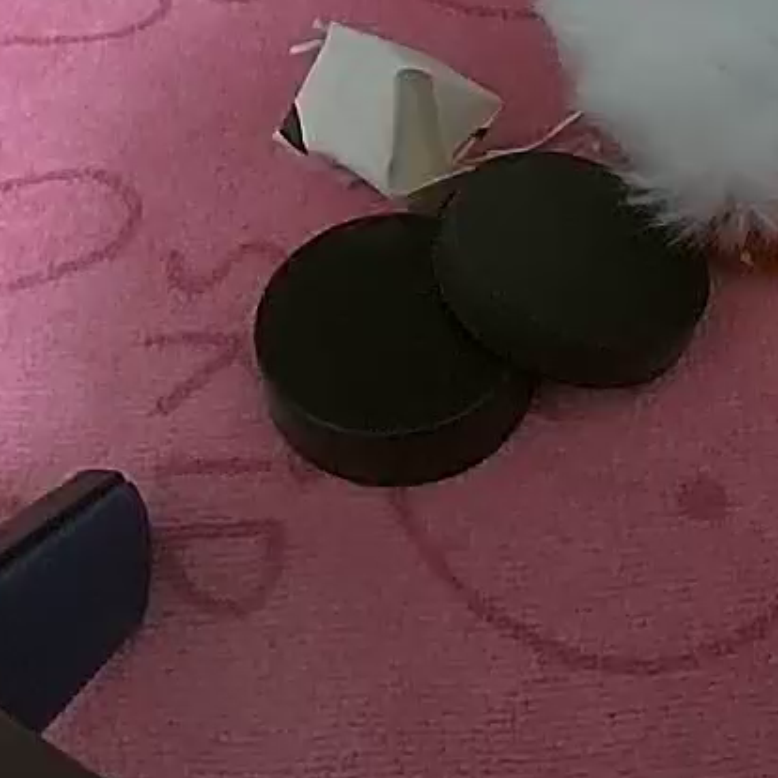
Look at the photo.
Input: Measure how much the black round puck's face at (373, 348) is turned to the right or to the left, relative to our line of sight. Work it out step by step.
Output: Normal (right, down, forward): (-0.13, -0.48, -0.87)
Result: Left by 9 degrees.
